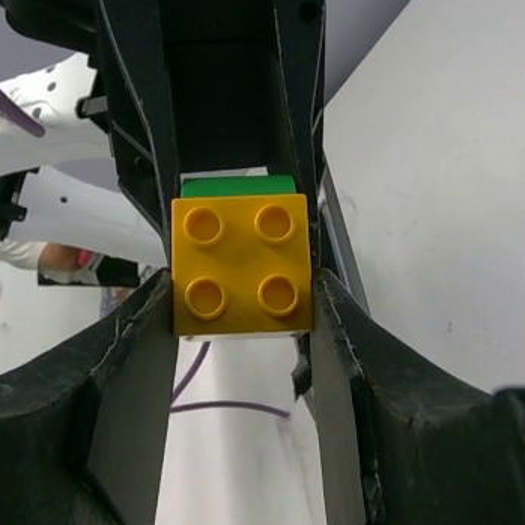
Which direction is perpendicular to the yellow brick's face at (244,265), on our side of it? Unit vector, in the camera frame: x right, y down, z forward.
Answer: (0.04, -0.11, -0.99)
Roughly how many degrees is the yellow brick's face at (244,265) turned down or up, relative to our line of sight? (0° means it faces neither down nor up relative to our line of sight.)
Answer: Up by 6 deg.
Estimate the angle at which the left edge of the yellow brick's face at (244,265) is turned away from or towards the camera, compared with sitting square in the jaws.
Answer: Towards by 3 deg.
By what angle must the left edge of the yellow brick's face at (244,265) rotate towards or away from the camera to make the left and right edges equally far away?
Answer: Turn it away from the camera by 1 deg.
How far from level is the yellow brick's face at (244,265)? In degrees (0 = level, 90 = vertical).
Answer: 63 deg.
